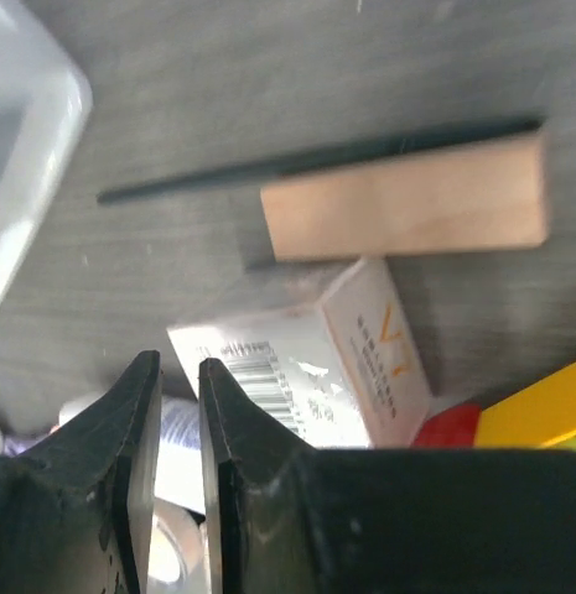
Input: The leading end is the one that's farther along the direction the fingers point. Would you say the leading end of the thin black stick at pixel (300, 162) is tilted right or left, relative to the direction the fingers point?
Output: left
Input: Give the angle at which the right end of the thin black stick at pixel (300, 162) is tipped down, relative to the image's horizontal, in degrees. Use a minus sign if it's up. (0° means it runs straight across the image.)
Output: -10
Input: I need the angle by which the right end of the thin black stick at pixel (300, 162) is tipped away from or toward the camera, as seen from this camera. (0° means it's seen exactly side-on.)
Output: toward the camera by 33 deg
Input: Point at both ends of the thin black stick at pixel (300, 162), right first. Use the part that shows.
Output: (543, 120) and (96, 198)
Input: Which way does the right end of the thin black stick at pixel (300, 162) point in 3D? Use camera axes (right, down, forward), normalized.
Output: (0.87, 0.00, -0.50)
